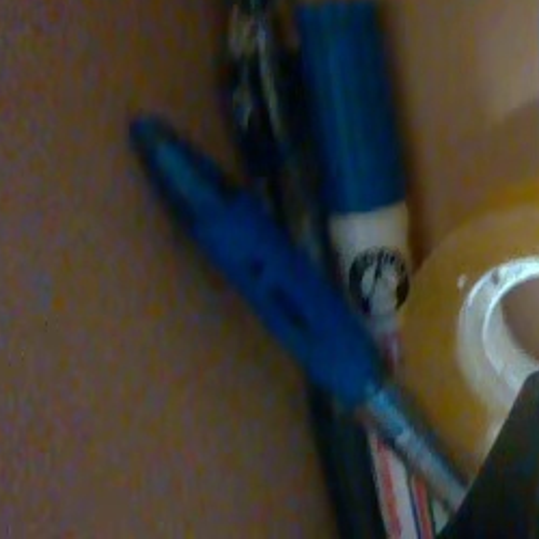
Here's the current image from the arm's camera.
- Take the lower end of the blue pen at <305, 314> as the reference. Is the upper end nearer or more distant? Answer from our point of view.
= nearer
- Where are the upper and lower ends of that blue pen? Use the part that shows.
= <140, 117> and <463, 500>
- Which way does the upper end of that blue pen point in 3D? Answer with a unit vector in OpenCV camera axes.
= [-0.60, -0.76, -0.24]
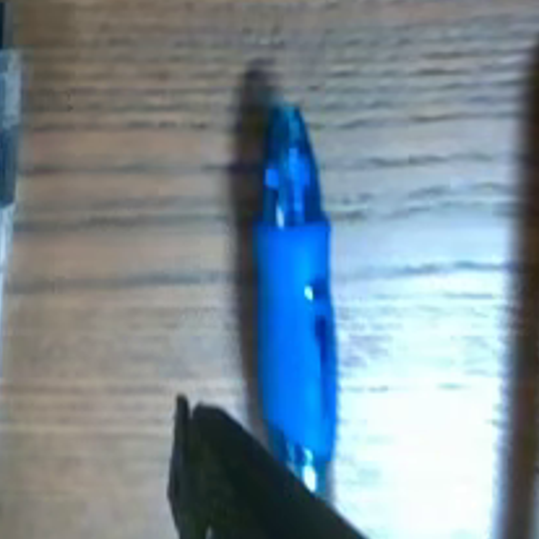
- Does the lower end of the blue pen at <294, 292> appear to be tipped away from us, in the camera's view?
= yes
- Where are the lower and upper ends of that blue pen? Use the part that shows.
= <305, 494> and <284, 104>
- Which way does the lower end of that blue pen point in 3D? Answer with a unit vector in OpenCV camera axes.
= [0.03, 0.93, 0.36]
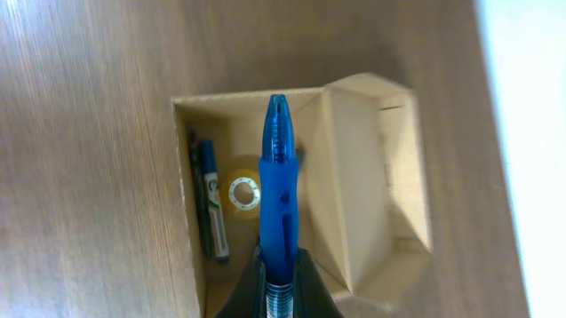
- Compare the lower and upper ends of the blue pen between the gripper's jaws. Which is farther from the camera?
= lower
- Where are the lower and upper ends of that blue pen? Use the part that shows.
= <278, 316> and <279, 95>
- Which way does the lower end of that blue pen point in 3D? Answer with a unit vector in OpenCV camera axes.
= [0.00, 0.99, 0.16]
